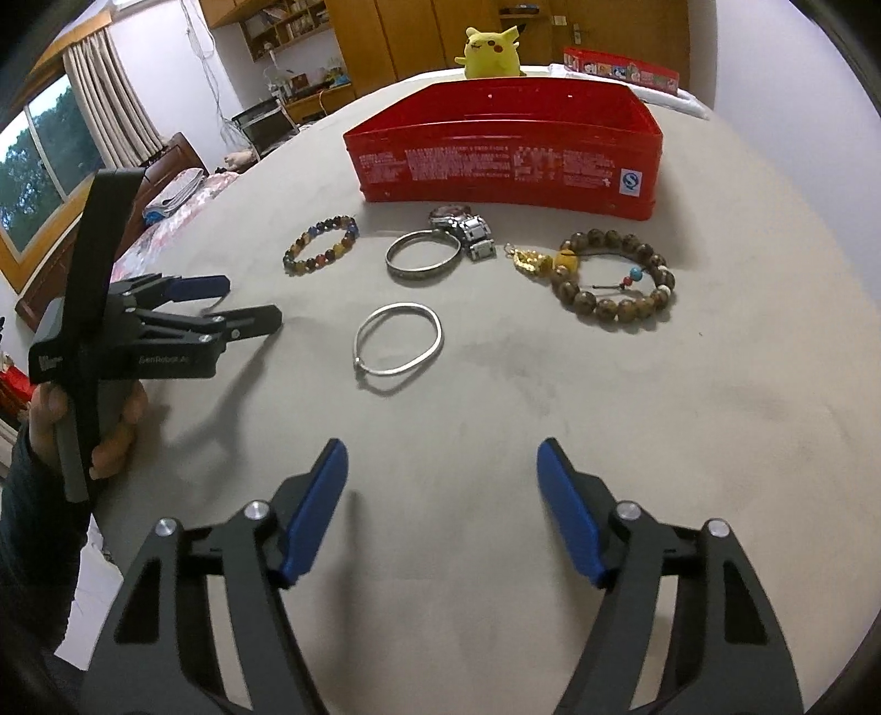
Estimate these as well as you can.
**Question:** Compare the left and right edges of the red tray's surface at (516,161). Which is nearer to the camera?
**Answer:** Right

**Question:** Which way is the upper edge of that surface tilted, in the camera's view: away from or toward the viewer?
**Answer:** Toward

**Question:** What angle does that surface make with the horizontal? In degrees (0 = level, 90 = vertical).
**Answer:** 89 degrees

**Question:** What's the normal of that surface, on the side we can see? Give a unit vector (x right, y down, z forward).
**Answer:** [-0.34, 0.79, -0.51]

